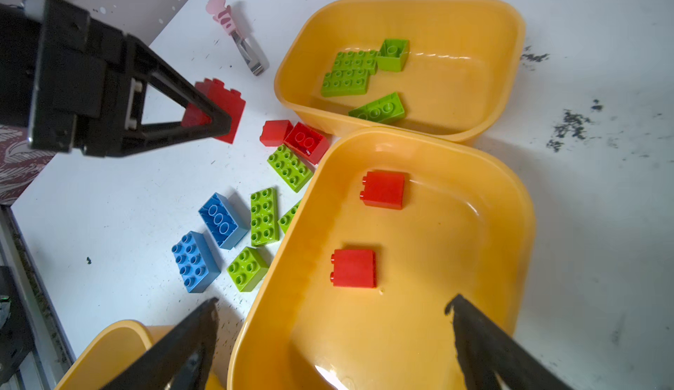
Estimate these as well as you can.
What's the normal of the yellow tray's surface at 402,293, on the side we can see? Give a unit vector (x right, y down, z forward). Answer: x=-0.29, y=-0.31, z=-0.91
